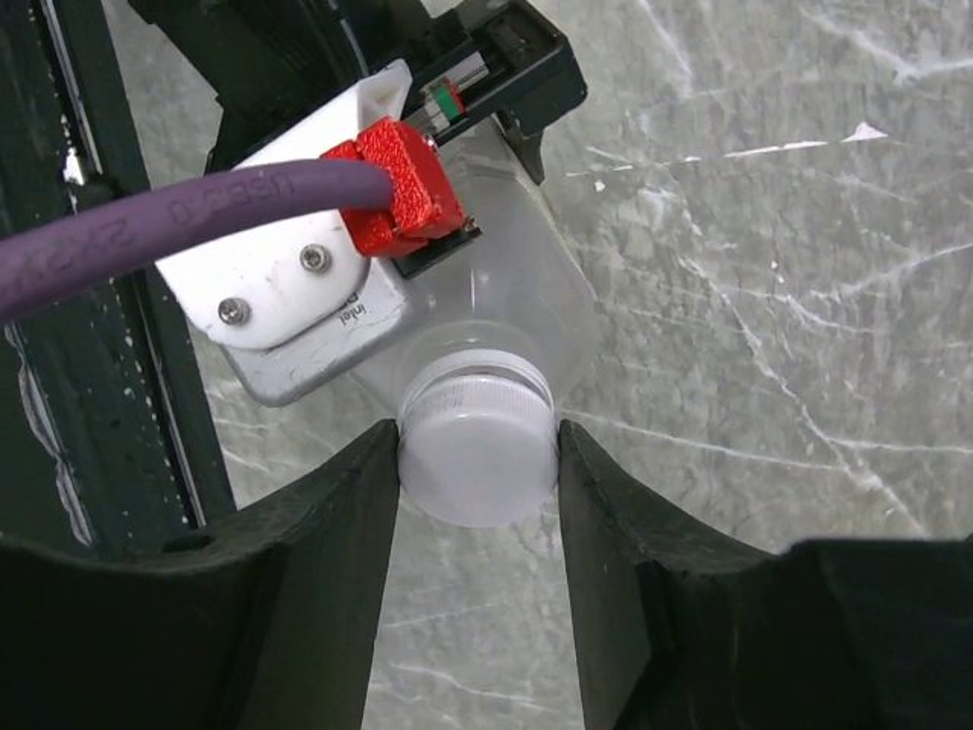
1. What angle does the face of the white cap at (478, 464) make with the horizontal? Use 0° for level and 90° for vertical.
12 degrees
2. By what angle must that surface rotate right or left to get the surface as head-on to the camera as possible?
turn it 2 degrees right
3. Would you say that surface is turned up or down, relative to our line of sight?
down
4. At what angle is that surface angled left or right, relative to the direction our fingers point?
0 degrees
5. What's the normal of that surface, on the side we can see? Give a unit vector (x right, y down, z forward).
[-0.02, 0.46, -0.89]
